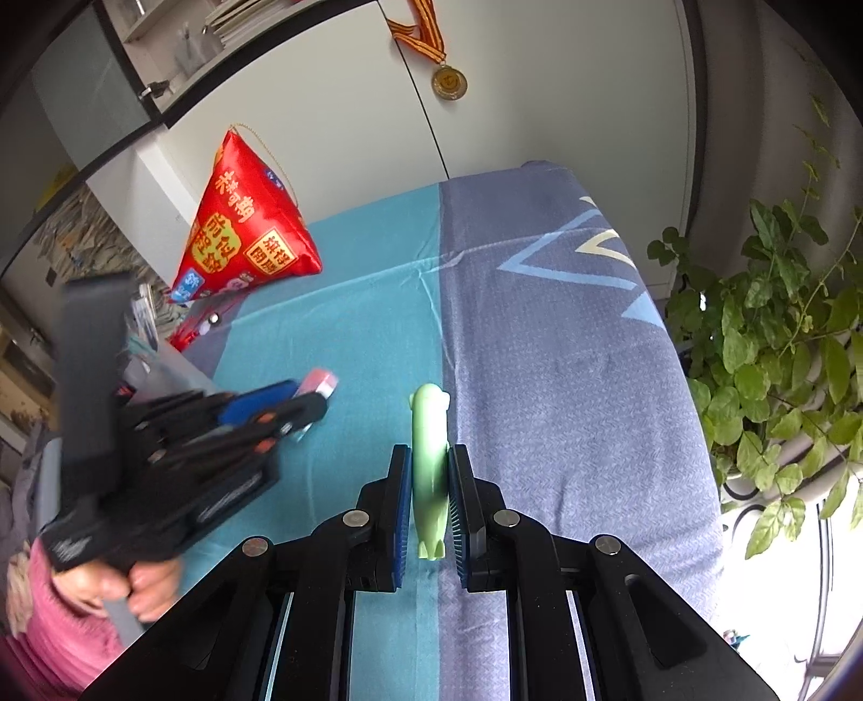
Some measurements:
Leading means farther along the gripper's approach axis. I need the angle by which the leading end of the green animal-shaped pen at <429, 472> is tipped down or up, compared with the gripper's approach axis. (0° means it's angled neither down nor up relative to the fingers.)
52° up
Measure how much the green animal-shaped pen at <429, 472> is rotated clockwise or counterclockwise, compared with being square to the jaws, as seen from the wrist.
1° counterclockwise
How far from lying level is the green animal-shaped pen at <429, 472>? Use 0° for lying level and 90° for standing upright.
11°
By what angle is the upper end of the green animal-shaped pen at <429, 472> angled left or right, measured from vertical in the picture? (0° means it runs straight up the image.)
1° left
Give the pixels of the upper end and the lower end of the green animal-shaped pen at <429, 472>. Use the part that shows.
<428, 384> and <431, 560>
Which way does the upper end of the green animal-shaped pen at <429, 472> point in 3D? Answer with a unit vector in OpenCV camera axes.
x=-0.02, y=-0.90, z=0.45
